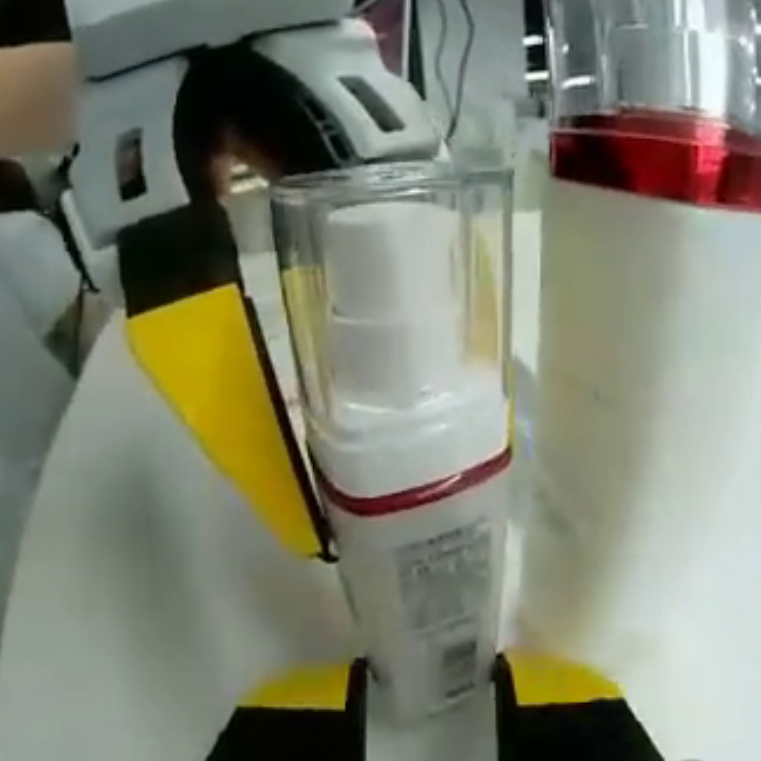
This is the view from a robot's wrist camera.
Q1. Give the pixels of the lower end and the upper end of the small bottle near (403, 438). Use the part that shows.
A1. (455, 711) and (358, 163)

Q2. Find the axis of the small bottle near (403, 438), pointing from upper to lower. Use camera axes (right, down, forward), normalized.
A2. (0.17, 0.94, 0.31)

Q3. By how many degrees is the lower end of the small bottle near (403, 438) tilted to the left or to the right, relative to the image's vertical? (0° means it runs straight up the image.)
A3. Right by 10°.

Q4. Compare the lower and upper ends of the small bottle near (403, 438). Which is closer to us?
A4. Upper.

